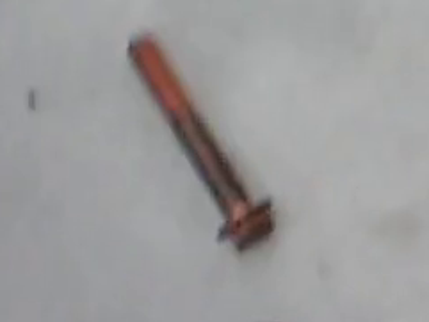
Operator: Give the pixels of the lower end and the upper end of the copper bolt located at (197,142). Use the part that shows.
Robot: (256,243) and (136,38)
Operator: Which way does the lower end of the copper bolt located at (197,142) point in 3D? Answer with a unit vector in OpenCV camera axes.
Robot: (0.50, 0.86, -0.08)
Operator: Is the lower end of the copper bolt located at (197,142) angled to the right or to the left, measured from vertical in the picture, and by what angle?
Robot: right by 30 deg
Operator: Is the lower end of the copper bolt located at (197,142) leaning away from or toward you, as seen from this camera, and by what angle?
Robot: toward by 7 deg
